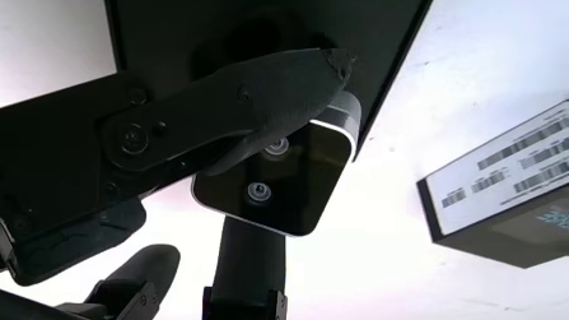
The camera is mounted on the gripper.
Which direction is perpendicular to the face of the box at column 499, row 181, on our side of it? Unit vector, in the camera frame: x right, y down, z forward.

x=-0.77, y=-0.21, z=-0.60

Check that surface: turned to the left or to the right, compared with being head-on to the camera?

Left.

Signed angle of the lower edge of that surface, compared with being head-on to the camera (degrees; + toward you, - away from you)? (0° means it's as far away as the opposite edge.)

13

